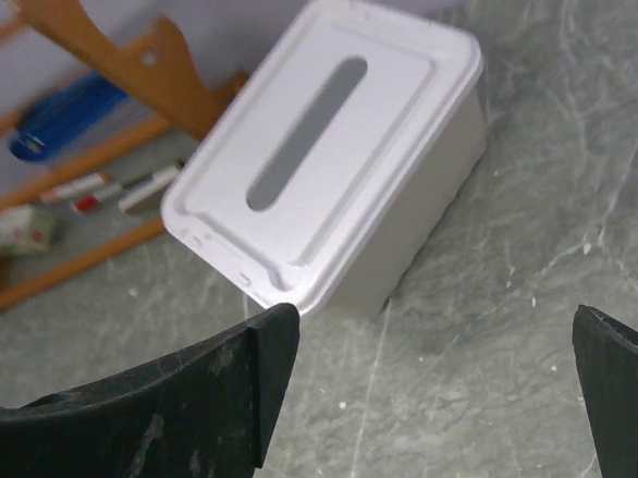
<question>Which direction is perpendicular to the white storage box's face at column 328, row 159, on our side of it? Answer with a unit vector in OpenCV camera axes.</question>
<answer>x=-0.52, y=-0.35, z=-0.78</answer>
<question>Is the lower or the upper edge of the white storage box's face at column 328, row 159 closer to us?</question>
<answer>The lower edge</answer>
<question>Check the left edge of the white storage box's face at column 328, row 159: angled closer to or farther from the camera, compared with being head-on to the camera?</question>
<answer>Farther from the camera</answer>
